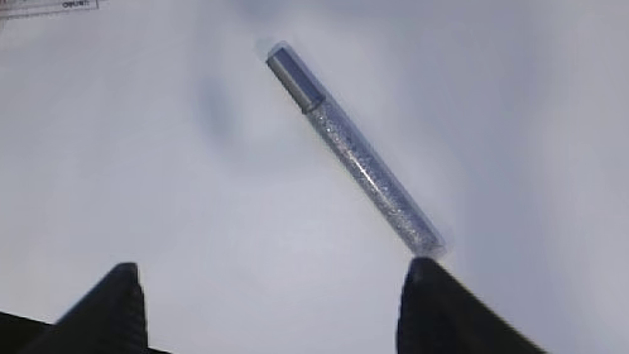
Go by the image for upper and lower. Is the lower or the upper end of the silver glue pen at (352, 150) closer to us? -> upper
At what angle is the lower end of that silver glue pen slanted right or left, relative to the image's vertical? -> right by 38°
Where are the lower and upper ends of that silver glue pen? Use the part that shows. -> (436, 255) and (272, 49)
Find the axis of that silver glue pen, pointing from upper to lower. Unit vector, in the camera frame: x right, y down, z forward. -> [0.62, 0.77, 0.16]
